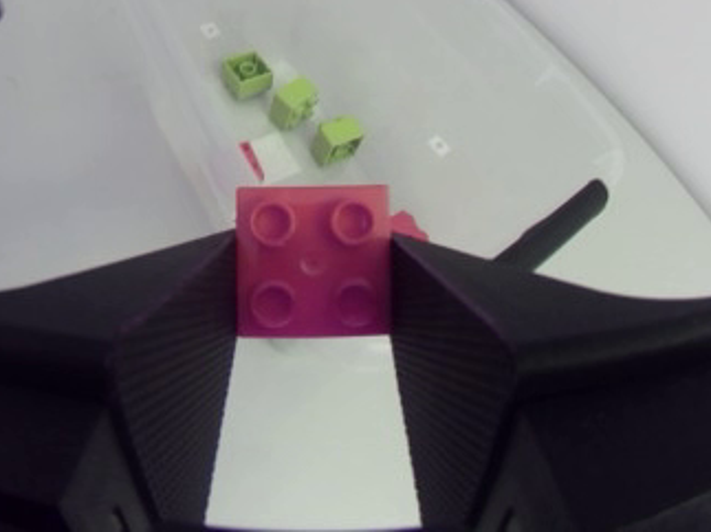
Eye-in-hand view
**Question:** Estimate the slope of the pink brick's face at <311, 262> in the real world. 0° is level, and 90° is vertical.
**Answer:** 32°

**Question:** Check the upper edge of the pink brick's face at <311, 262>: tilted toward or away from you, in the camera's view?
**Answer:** Toward

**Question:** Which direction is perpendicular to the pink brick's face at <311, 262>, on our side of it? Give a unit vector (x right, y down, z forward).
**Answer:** [0.08, 0.16, -0.98]

